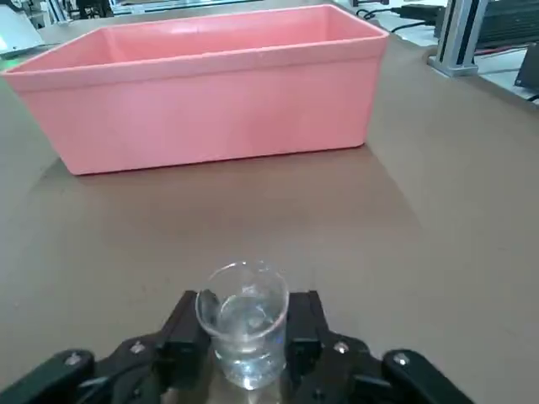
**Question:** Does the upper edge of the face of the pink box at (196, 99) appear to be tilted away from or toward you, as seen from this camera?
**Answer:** toward

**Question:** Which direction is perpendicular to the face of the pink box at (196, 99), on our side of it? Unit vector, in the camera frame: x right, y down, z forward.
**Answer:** (0.07, 0.66, -0.74)

